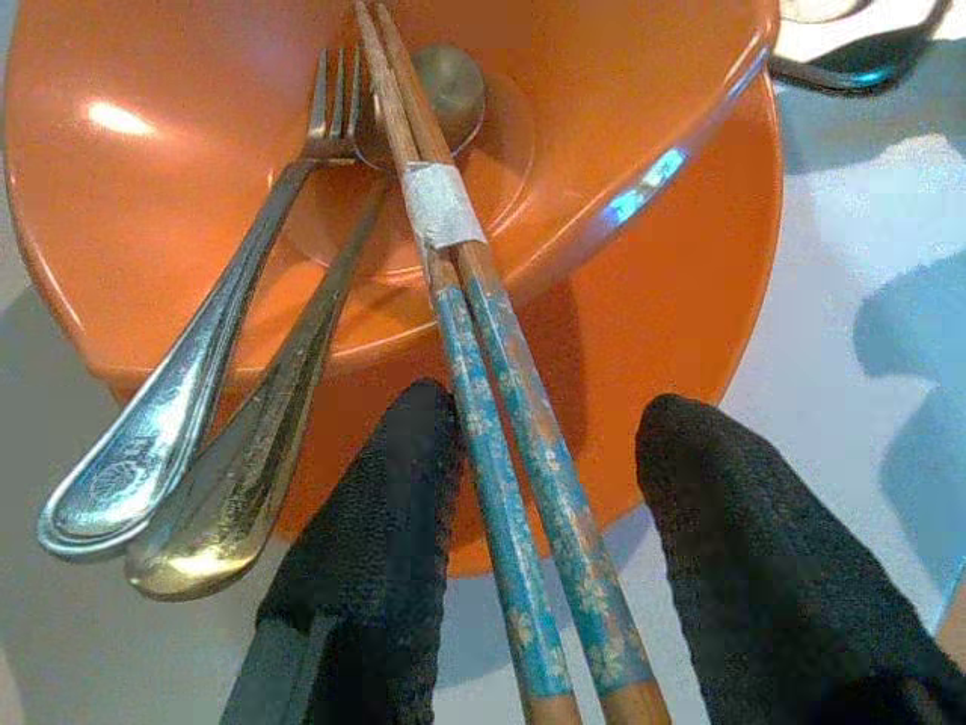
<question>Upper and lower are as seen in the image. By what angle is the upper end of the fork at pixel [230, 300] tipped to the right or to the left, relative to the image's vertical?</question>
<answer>30 degrees right</answer>
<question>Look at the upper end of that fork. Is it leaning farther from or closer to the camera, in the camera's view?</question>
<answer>farther</answer>
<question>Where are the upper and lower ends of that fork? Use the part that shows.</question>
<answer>[367, 61] and [79, 563]</answer>
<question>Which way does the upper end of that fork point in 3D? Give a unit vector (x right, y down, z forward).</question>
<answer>x=0.08, y=-0.72, z=0.69</answer>
